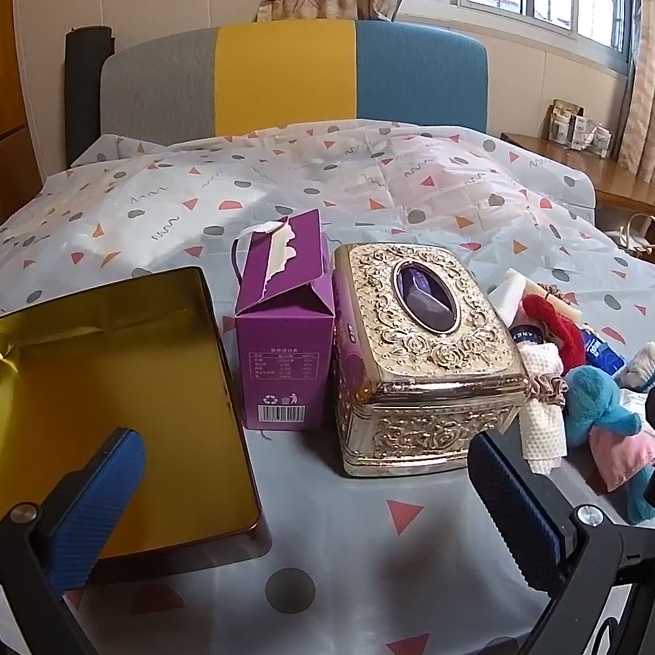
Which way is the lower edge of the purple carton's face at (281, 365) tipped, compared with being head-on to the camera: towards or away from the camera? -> Away
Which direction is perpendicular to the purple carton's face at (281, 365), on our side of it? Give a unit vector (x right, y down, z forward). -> x=0.10, y=0.64, z=-0.76
